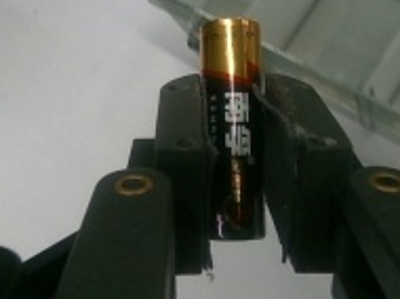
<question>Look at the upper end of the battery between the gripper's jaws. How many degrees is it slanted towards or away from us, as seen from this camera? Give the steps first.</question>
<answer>Ends: upper <226, 18>; lower <244, 239>
Axis, lower to upper (right, down, forward): (-0.08, -1.00, 0.00)
Result: 2 degrees away from us</answer>
